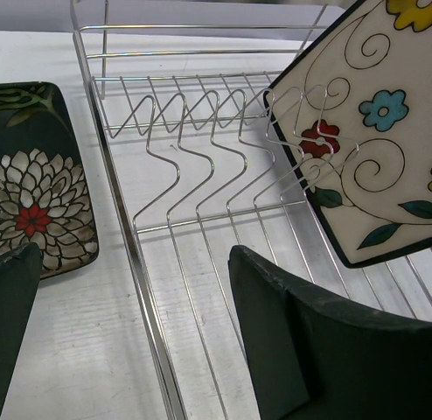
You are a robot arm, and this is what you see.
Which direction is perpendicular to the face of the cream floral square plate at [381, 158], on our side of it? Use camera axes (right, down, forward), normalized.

[-0.69, 0.00, -0.72]

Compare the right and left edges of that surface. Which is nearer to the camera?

right

